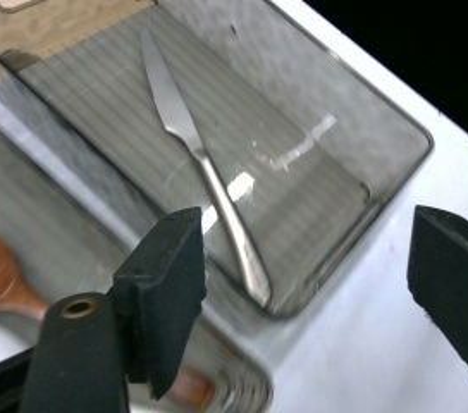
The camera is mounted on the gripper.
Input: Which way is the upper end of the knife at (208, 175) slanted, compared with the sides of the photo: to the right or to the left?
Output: to the left
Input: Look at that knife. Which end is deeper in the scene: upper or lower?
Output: the upper end
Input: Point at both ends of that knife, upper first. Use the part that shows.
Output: (136, 31) and (271, 303)
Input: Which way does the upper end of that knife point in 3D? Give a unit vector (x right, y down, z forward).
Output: [-0.42, -0.84, 0.33]
